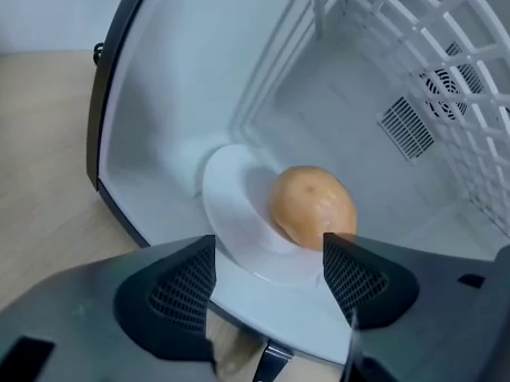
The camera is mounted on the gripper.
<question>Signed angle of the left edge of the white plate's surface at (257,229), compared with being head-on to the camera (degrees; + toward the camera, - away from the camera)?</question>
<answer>39</answer>
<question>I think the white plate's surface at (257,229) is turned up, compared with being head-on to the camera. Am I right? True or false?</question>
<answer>True</answer>
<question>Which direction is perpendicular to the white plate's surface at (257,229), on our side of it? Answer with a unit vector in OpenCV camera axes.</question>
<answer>x=0.59, y=-0.49, z=-0.64</answer>
